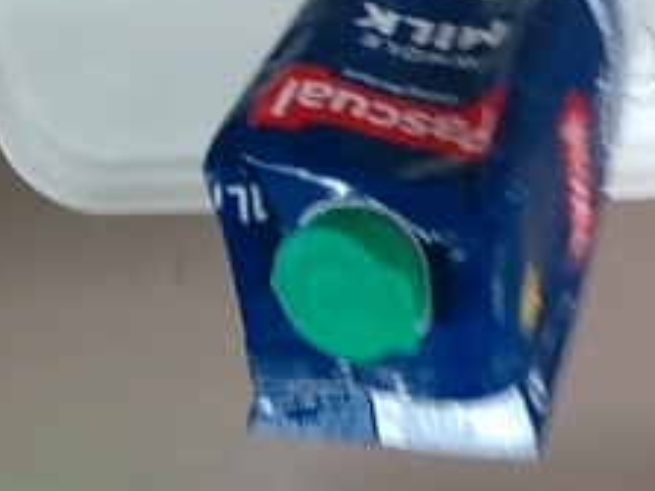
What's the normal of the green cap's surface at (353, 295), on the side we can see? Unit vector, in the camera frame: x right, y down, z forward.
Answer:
x=-0.39, y=0.54, z=-0.75
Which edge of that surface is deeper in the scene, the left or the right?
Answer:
left
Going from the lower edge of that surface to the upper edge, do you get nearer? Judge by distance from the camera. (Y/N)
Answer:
Y
